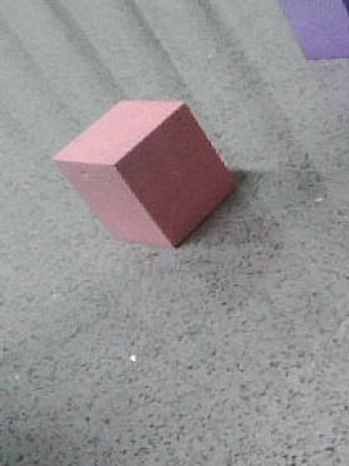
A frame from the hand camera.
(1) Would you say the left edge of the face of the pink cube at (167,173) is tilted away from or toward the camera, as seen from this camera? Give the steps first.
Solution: Normal (right, down, forward): [0.57, 0.11, -0.81]
Result: toward the camera
